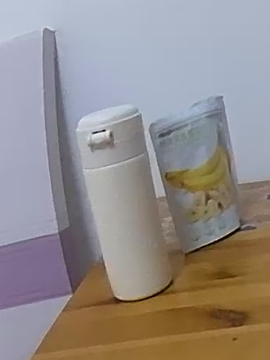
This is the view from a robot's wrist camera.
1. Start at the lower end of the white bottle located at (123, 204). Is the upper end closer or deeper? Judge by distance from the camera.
Closer
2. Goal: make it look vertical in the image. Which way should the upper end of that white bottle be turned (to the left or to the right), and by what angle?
Turn it right by 12 degrees
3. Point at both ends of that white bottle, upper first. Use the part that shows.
(106, 108) and (145, 298)
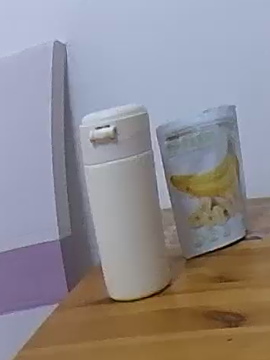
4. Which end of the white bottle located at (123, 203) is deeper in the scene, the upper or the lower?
Lower
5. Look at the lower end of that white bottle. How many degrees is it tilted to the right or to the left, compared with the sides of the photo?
Right by 8 degrees
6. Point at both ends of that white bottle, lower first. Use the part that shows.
(139, 299) and (113, 107)
